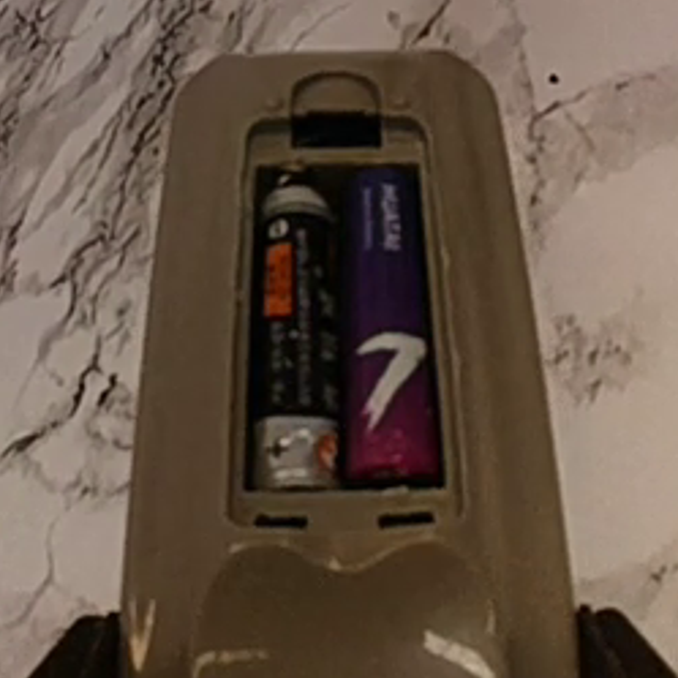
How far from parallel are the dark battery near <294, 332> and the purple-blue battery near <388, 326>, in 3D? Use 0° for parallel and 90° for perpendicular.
2°

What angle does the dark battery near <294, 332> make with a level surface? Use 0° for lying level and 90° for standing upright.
0°

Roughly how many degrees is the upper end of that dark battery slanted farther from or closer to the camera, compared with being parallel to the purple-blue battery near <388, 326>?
0°

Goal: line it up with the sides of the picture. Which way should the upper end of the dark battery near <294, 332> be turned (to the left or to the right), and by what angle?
0°

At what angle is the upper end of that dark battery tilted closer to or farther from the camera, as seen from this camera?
31° farther

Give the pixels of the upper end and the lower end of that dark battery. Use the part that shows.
<293, 175> and <295, 489>

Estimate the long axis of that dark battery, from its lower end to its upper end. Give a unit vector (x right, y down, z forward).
[-0.03, -0.87, 0.50]

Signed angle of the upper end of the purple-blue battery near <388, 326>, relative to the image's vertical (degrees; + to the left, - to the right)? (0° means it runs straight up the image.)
2

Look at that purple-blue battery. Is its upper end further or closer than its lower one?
further

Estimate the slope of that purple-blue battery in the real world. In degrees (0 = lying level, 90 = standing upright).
1°

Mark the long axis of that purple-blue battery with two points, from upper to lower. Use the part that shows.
<382, 168> and <392, 484>

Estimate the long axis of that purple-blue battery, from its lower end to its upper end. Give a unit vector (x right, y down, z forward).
[0.00, -0.87, 0.50]

